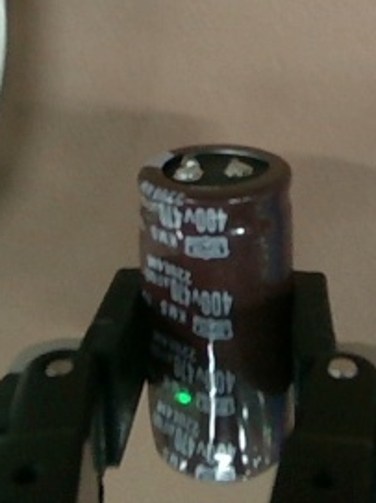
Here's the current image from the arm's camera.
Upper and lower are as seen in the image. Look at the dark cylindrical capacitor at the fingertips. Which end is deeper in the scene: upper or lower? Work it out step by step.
Ends: upper (209, 146); lower (227, 480)
Axis, lower to upper (right, down, forward): (-0.07, -0.92, -0.39)
Result: the lower end
